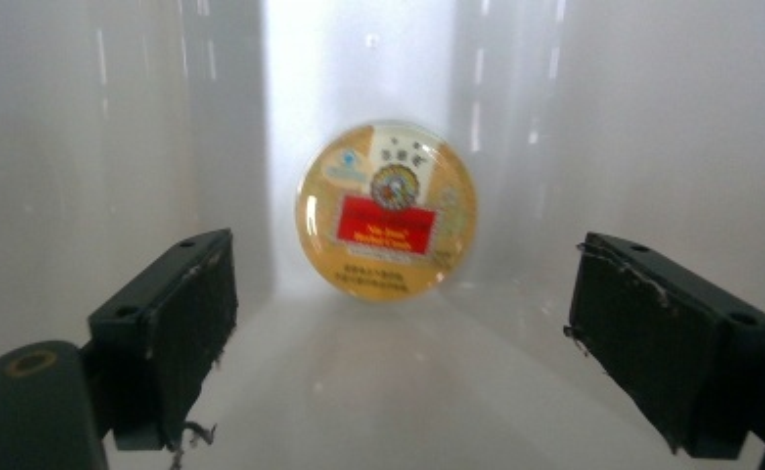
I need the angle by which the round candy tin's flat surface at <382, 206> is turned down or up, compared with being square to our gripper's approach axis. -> up by 3 degrees
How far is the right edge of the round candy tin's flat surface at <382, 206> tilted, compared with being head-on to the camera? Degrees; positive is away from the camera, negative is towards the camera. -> 6
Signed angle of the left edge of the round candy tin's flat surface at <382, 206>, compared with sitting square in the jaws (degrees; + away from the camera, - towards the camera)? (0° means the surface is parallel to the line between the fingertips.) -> -2
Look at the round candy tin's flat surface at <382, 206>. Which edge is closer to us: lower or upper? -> upper
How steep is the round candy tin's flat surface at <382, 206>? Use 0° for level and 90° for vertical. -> 2 degrees
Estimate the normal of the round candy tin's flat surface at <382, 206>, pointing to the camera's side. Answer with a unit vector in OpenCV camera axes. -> x=0.10, y=0.25, z=-0.96
